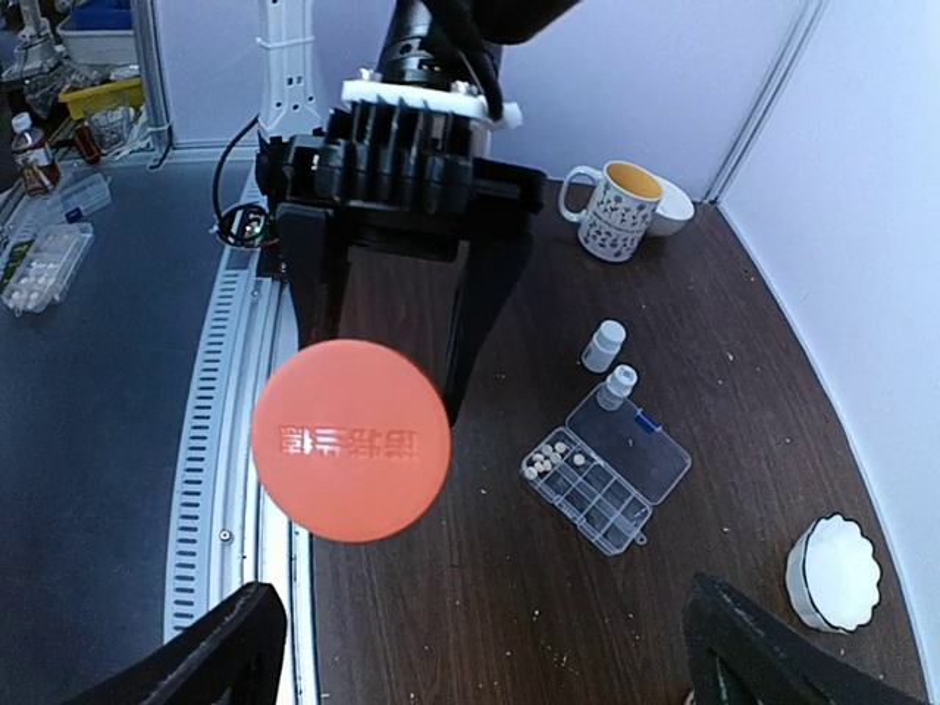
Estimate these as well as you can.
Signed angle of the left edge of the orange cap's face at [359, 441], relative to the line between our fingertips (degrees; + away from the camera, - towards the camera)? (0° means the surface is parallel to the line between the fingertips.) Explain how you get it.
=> Normal (right, down, forward): [0.10, -0.08, -0.99]
Line between the fingertips: [1.00, -0.02, -0.03]
Result: -8
